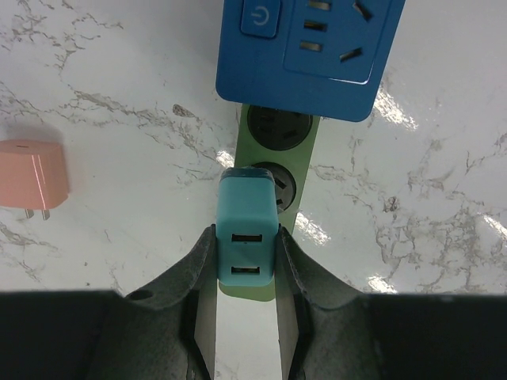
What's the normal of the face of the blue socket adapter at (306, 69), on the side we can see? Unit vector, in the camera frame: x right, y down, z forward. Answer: (-0.05, 0.42, -0.91)
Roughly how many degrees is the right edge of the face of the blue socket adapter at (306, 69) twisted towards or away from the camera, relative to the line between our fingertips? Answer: 3 degrees towards
